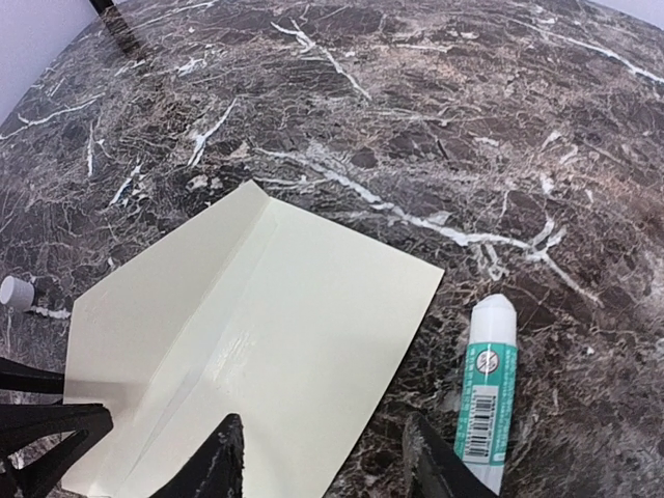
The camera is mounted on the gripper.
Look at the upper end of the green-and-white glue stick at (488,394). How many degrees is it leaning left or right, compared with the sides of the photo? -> Right by 5°
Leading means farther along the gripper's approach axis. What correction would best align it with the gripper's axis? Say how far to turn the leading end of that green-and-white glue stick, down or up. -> Turn it down by 39°
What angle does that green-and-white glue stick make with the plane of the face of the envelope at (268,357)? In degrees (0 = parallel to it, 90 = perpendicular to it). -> 1°
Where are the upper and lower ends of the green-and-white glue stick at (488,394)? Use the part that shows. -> (492,295) and (476,493)
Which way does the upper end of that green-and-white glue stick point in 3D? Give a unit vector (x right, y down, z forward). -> (0.16, -0.89, 0.42)
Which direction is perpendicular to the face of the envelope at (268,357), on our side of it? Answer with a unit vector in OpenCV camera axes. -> (-0.15, -0.43, -0.89)
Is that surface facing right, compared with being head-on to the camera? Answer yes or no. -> No
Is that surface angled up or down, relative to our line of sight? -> Up
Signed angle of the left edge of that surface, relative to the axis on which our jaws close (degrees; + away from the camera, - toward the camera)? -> 9
